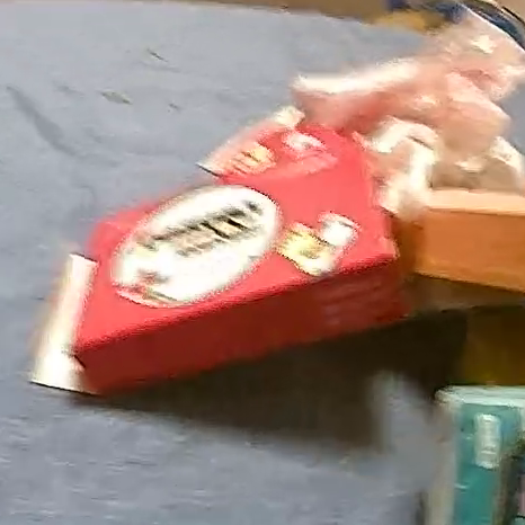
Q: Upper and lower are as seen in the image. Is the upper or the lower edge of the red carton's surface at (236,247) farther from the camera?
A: upper
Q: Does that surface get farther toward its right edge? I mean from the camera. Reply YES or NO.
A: NO
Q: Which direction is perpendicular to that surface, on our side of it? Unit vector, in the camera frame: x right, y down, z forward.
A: x=-0.36, y=-0.74, z=-0.57
